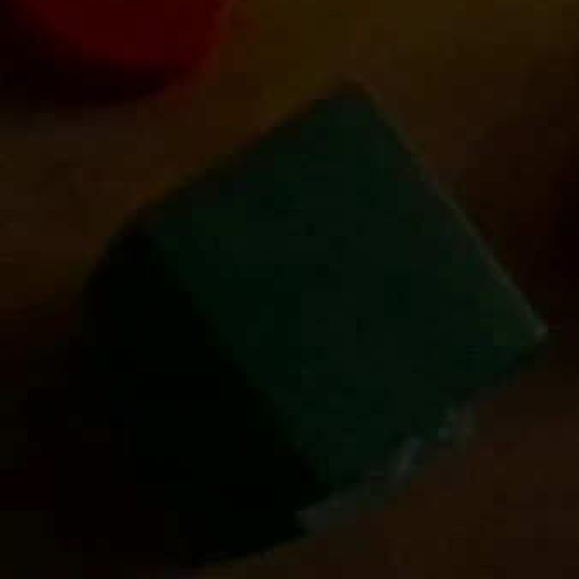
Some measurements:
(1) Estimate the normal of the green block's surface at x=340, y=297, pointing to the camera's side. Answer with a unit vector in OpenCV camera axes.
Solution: [0.33, -0.32, -0.89]
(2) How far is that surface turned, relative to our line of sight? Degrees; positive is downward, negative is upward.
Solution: -20
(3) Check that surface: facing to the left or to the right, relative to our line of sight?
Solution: to the right
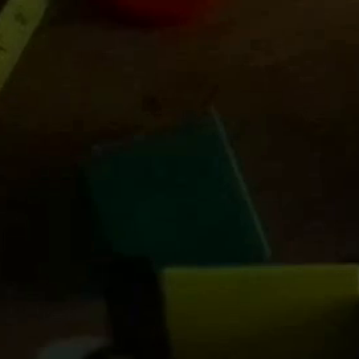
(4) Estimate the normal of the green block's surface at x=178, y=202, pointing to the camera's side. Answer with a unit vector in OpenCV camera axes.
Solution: [0.19, -0.06, -0.98]
